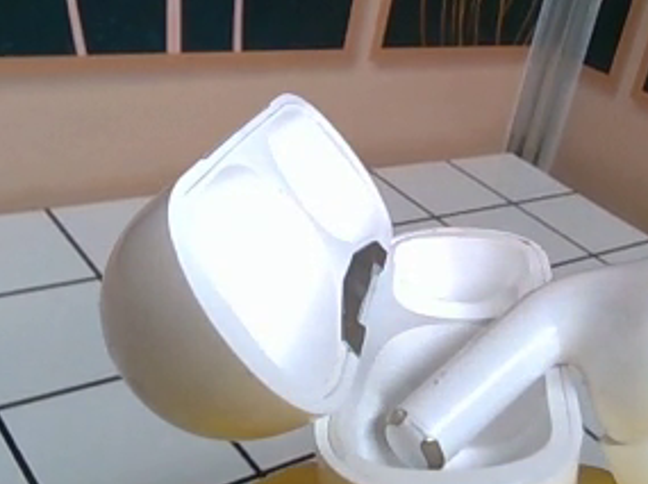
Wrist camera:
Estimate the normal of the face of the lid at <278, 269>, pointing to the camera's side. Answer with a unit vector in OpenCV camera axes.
x=0.76, y=-0.56, z=-0.34
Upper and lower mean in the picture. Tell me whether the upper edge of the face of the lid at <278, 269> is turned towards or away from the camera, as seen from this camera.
away
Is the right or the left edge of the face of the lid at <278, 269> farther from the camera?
right
